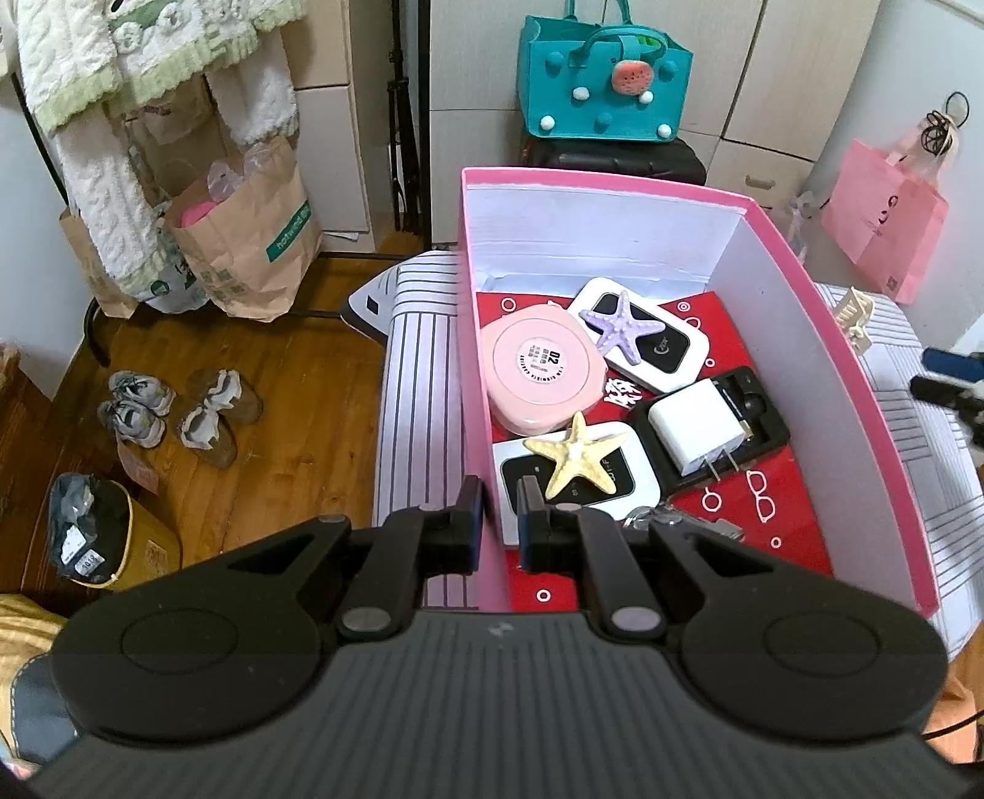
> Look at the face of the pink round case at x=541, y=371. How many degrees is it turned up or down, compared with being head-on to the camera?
Up by 27°.
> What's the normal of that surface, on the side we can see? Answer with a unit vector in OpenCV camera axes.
[0.06, -0.39, -0.92]
